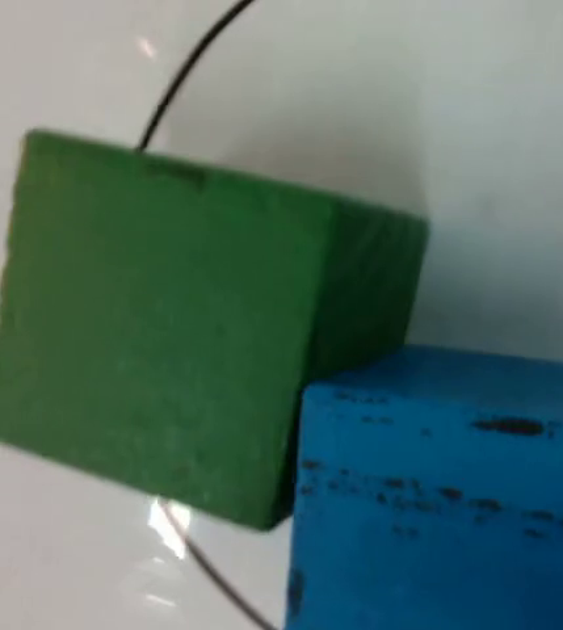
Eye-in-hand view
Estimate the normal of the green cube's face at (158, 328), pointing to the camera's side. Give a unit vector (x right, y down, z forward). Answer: x=-0.45, y=0.01, z=-0.89
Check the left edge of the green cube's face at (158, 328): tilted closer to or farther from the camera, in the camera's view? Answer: farther
